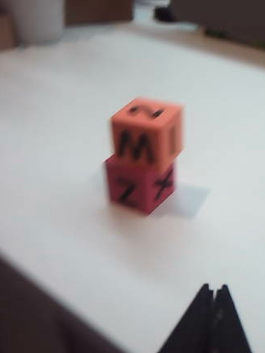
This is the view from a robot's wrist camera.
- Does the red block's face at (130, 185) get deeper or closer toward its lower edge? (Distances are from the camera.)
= deeper
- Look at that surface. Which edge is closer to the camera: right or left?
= right
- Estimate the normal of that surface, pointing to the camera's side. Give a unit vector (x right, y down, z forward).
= x=-0.59, y=0.49, z=-0.64
